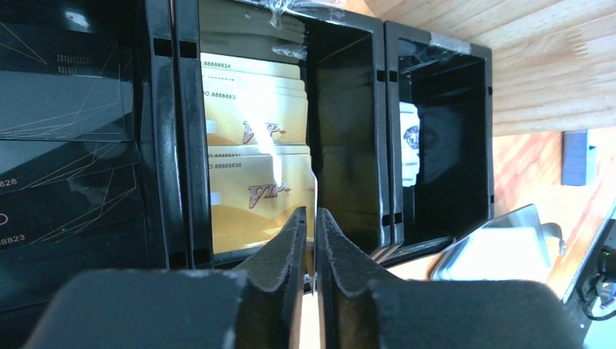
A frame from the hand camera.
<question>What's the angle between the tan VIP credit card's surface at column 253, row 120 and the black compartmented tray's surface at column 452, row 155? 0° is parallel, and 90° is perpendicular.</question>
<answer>89 degrees</answer>
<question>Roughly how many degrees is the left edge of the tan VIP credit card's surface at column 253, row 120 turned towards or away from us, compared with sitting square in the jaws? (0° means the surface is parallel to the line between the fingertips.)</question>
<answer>31 degrees towards us</answer>
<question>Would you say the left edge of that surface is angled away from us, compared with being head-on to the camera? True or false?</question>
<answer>false</answer>
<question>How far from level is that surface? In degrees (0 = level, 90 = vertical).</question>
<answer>3 degrees</answer>
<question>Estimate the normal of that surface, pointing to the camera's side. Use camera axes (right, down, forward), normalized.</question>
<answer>x=0.52, y=-0.01, z=-0.86</answer>
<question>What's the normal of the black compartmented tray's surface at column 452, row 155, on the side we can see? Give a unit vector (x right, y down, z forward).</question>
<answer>x=-0.84, y=0.08, z=-0.53</answer>
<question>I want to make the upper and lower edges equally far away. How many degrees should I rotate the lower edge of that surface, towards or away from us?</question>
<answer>turn it 3 degrees towards us</answer>
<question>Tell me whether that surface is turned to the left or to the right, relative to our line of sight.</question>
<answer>to the left</answer>
